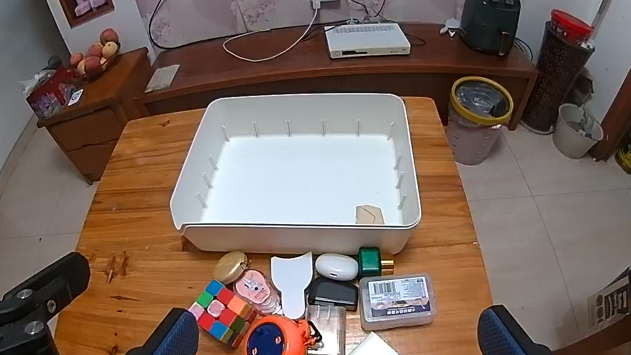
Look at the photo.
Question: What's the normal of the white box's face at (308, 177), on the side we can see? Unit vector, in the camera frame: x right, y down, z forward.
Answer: (-0.08, -0.63, -0.77)

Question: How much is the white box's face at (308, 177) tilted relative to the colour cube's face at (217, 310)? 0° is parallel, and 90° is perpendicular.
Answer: 1 deg

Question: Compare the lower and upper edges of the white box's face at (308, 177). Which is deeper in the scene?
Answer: upper

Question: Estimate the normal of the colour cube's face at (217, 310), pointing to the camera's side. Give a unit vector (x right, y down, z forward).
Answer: (-0.06, -0.62, -0.78)

